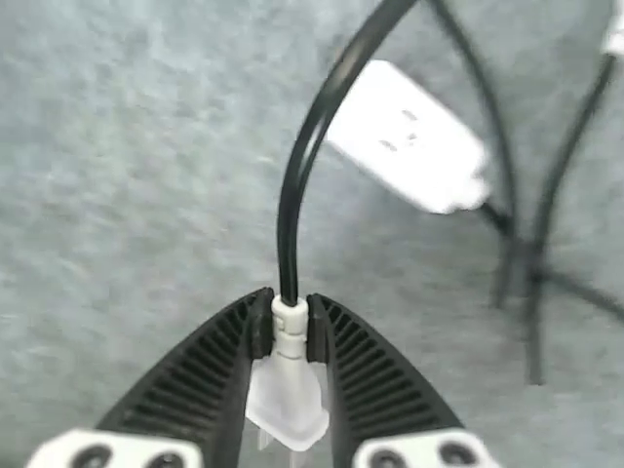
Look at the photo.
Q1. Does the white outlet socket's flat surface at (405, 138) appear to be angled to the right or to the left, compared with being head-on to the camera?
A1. to the right

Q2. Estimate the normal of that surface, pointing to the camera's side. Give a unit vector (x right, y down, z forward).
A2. [0.11, 0.12, -0.99]

